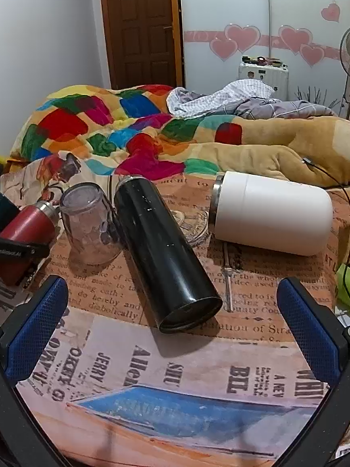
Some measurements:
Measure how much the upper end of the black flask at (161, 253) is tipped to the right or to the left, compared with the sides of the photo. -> to the left by 26°
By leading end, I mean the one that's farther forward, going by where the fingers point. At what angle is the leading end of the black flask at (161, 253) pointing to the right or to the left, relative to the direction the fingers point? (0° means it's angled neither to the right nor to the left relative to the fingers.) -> to the left by 23°
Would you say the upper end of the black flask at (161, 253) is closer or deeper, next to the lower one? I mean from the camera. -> deeper
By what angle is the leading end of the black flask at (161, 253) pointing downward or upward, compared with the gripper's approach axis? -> upward by 25°
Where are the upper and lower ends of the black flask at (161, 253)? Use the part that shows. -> (126, 178) and (197, 326)
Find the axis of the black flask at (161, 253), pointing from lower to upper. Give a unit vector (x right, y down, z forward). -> x=-0.38, y=-0.67, z=0.64
